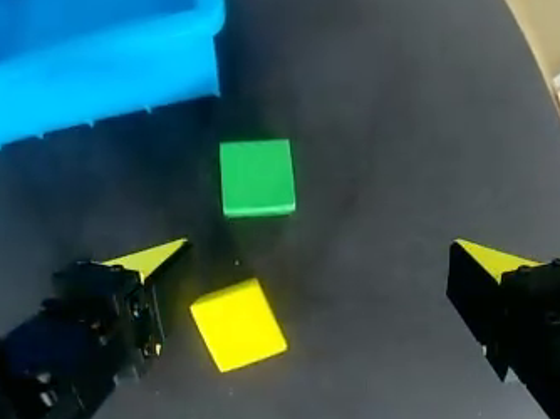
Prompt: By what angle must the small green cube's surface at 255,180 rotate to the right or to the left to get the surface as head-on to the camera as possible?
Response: turn it 4 deg right

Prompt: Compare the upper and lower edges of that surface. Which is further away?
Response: upper

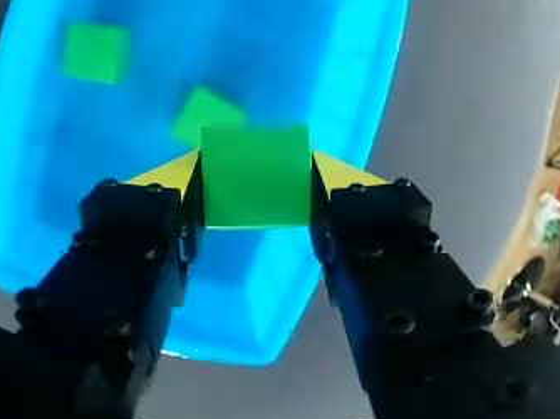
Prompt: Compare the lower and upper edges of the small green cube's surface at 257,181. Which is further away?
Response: lower

